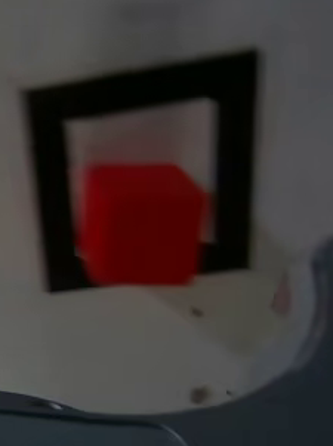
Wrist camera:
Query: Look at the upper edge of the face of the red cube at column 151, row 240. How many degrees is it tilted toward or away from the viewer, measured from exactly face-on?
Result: Toward the viewer by 30 degrees.
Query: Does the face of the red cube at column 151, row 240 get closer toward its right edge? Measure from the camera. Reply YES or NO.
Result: NO
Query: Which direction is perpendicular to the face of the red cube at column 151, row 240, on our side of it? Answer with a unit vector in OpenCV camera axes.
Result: [0.30, 0.46, -0.84]
